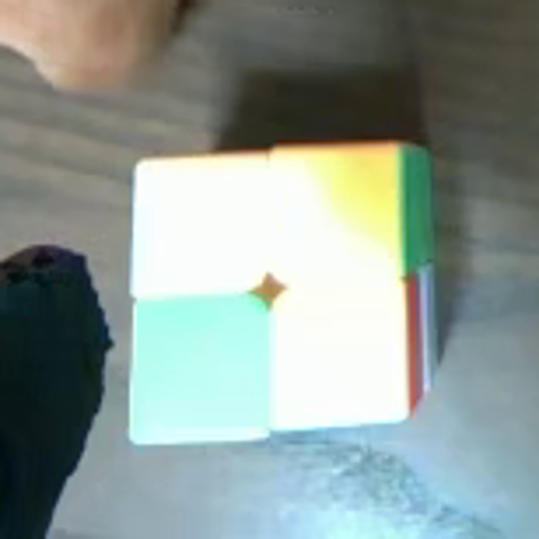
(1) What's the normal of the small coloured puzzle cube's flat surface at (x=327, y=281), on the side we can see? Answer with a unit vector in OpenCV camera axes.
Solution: (-0.23, 0.03, -0.97)
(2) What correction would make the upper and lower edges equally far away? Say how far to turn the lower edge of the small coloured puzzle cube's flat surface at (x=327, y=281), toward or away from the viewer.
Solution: Turn it toward the viewer by 2°.
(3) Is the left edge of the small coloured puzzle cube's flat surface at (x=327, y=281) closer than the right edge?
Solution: No.
